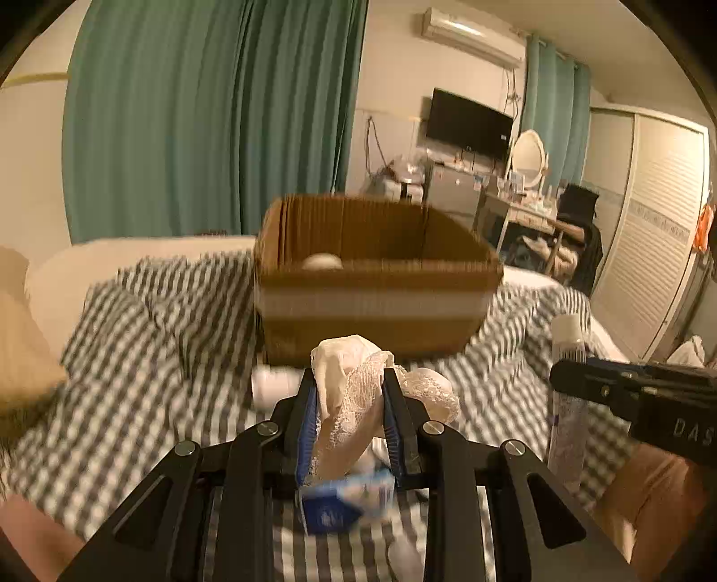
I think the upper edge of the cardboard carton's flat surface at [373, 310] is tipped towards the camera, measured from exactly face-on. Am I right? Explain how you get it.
Normal (right, down, forward): (0.23, 0.55, -0.80)
Result: yes
